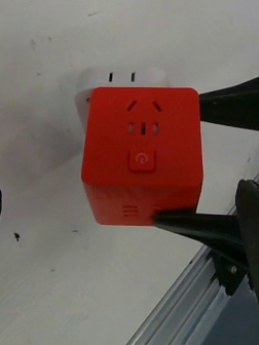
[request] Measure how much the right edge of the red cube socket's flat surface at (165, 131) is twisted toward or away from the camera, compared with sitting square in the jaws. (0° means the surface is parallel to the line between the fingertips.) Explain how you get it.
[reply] Normal (right, down, forward): (-0.04, -0.43, -0.90)
Line between the fingertips: (1.00, 0.00, -0.01)
Result: 2° toward.
